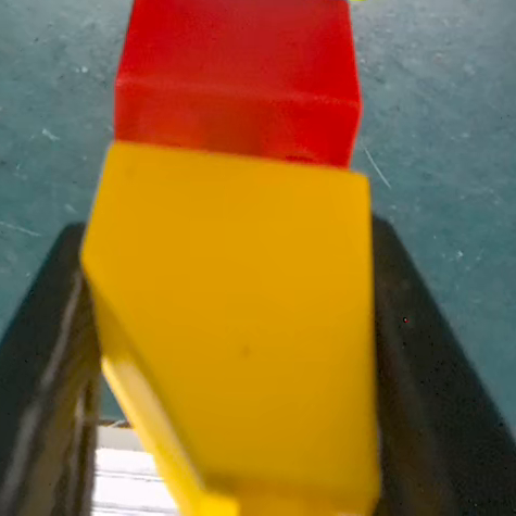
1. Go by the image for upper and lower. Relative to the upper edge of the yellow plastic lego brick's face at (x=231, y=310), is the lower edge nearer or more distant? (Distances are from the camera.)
nearer
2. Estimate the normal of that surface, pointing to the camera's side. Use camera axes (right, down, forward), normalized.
x=0.03, y=-0.33, z=-0.94
